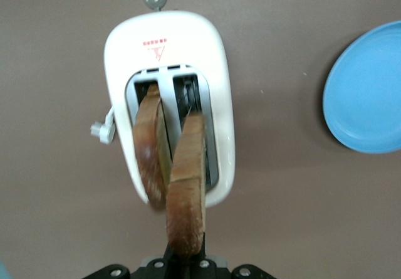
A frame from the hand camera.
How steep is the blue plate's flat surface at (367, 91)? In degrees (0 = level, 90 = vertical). 2°.
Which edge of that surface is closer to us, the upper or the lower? The upper edge.
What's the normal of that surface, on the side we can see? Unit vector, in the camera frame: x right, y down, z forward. [-0.03, 0.32, -0.95]
